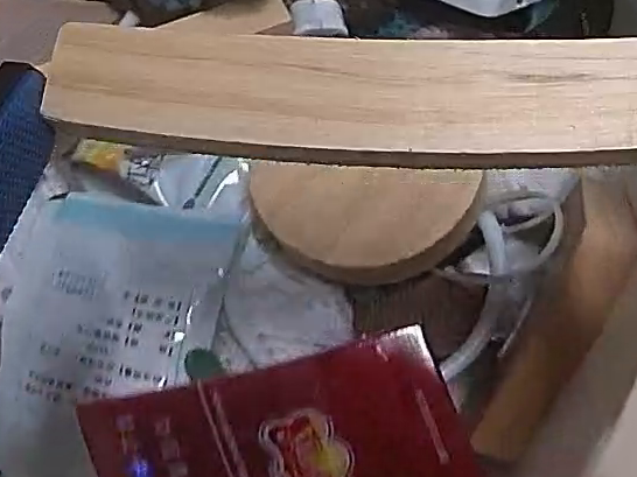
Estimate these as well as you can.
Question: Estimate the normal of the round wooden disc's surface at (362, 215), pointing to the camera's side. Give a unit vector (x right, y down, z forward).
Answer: (-0.15, -0.29, -0.94)

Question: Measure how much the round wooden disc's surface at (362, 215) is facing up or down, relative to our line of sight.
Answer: 19 degrees up

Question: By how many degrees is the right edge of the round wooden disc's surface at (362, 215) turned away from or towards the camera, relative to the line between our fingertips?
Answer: 7 degrees towards

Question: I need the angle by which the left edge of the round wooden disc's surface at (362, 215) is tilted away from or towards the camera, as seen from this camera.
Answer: 6 degrees away

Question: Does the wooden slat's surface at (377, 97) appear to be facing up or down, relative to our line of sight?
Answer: up

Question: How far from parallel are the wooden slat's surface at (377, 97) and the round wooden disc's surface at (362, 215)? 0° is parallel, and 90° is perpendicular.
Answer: 9 degrees

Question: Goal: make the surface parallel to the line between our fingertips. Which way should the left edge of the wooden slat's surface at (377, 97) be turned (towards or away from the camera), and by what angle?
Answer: turn it 4 degrees towards the camera

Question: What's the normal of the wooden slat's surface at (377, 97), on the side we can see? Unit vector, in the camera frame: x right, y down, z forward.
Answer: (-0.11, -0.15, -0.98)

